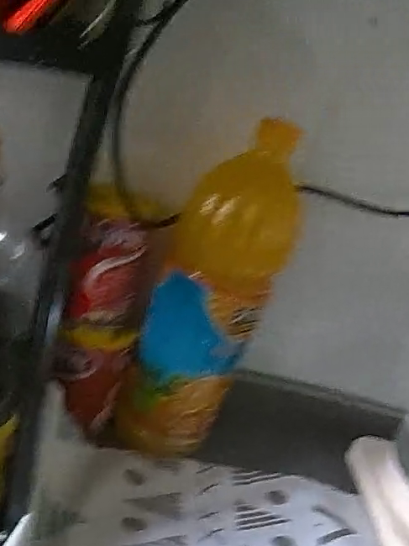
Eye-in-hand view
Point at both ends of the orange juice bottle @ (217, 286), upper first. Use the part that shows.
(282, 119) and (154, 456)

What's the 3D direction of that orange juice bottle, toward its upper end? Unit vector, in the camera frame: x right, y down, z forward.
x=0.32, y=-0.91, z=-0.27

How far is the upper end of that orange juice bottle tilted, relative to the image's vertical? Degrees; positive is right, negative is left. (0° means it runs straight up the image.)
21

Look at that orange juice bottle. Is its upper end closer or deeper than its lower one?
Closer.

